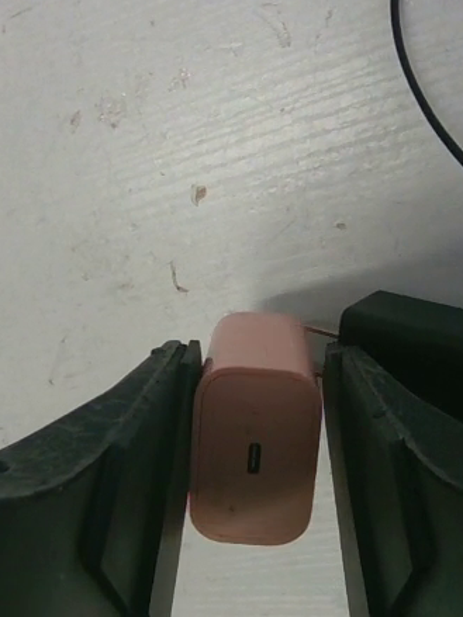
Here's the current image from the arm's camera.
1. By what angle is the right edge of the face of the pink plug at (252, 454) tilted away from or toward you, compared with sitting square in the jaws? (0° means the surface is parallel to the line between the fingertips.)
Away from me by 2°
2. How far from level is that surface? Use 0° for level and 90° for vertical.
20°
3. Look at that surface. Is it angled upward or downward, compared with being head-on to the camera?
Downward
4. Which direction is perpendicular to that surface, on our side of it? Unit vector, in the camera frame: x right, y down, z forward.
[-0.03, 0.28, -0.96]
